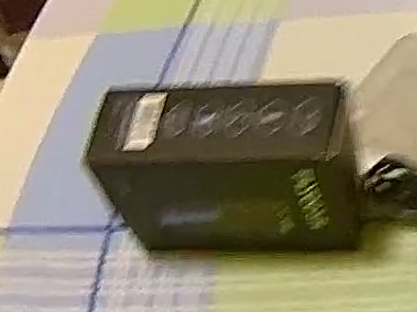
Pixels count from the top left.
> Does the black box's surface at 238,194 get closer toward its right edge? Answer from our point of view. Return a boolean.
True
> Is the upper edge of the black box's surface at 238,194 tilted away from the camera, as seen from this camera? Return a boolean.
False
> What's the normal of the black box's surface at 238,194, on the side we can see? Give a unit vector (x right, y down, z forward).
(-0.20, 0.77, -0.60)
